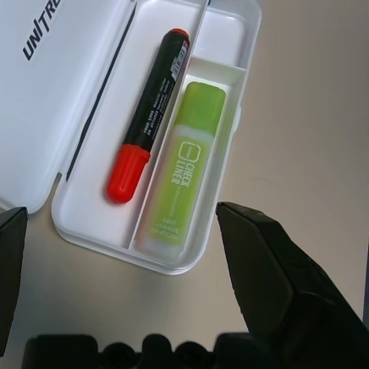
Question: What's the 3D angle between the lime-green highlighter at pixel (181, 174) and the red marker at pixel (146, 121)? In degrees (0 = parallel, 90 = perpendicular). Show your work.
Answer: Ends: lower (157, 258); upper (207, 84)
Axis, upper to lower (right, down, forward): x=-0.24, y=0.89, z=-0.39
Other ends: upper (182, 30); lower (114, 202)
Other axis, lower to upper: x=0.28, y=-0.87, z=0.41
Result: 3 degrees

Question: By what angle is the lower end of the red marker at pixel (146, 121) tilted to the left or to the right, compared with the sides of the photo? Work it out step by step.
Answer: Ends: lower (114, 202); upper (182, 30)
Result: 22 degrees to the left

